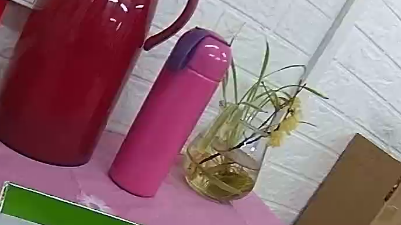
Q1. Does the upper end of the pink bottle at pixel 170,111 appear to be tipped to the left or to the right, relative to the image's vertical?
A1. Right

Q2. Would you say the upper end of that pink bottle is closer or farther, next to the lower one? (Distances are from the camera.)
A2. Closer

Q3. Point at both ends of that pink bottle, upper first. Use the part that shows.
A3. 213,33 and 127,191

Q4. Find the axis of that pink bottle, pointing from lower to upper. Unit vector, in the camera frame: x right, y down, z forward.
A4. x=0.48, y=-0.85, z=-0.21

